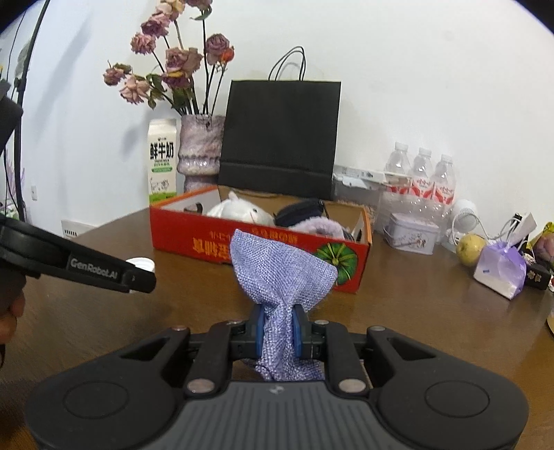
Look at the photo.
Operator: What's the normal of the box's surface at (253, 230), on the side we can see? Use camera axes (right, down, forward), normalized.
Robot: [-0.29, 0.31, -0.91]
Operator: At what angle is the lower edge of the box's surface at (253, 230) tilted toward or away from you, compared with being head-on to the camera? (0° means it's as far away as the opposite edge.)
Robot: Away by 21°.
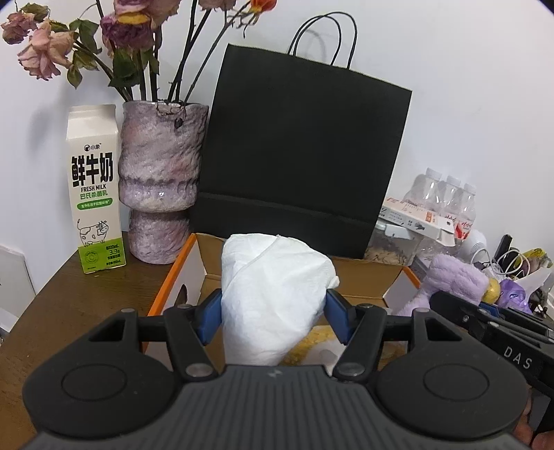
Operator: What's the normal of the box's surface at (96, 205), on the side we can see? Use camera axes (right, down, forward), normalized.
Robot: [0.66, 0.41, -0.63]
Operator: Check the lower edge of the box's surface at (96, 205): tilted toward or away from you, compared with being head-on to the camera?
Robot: Away.
